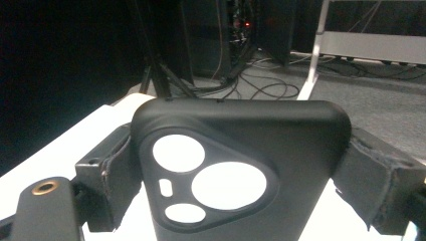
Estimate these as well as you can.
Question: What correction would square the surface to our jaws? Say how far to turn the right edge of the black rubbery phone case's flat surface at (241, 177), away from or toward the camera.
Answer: turn it 1° toward the camera

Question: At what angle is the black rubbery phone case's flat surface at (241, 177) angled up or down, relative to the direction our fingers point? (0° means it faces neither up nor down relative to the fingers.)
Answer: 8° down

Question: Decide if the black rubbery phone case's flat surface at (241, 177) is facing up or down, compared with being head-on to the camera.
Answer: down

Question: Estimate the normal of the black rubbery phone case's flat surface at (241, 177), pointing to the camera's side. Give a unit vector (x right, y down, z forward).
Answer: [0.02, 0.44, -0.90]

